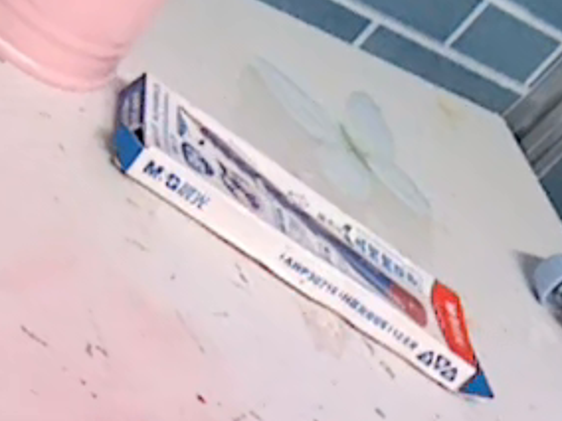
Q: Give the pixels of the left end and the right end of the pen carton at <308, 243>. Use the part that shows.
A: <113, 104> and <499, 381>
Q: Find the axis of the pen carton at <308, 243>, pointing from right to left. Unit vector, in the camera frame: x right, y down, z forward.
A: x=-0.76, y=-0.51, z=-0.41
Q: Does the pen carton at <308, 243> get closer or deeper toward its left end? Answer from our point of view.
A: closer
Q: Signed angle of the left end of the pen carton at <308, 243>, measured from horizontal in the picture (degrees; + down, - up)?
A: -36
